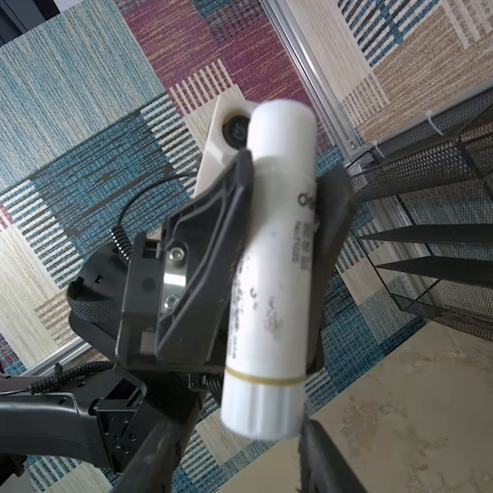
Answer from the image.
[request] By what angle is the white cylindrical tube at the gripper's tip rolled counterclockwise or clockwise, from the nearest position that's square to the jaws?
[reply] Clockwise by 8 deg.
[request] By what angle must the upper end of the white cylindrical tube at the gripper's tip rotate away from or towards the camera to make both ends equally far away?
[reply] Turn it towards the camera by 7 deg.
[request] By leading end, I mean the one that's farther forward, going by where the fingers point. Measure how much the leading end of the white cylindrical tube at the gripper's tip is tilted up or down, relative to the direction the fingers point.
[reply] Up by 57 deg.
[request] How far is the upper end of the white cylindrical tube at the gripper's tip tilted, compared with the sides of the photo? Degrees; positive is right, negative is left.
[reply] 5
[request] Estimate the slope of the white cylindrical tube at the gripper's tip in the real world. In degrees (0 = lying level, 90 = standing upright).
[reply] 49 deg.
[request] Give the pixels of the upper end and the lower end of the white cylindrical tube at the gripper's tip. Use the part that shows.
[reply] (291, 100) and (261, 439)
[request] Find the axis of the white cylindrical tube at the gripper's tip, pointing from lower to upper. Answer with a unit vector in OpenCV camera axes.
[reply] (0.10, -0.98, 0.15)
